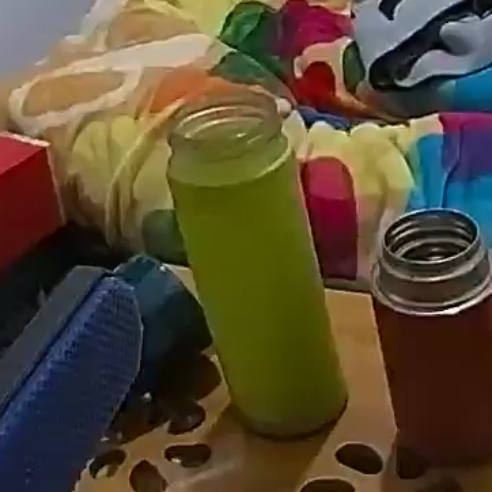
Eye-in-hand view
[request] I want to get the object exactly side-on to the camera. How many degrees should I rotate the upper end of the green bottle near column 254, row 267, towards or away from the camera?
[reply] Turn it away from the camera by 34°
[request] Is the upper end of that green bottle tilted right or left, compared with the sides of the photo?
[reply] Left
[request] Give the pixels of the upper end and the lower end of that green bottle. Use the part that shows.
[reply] column 218, row 95 and column 298, row 436
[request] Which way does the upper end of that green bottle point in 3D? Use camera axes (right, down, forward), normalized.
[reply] [-0.18, -0.84, -0.51]
